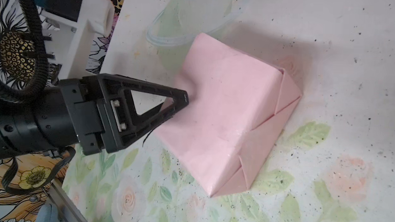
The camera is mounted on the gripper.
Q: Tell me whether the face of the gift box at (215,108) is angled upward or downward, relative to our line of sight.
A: up
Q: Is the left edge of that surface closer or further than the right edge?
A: further
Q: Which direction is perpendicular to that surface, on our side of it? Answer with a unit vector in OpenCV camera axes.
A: [-0.68, -0.26, -0.69]
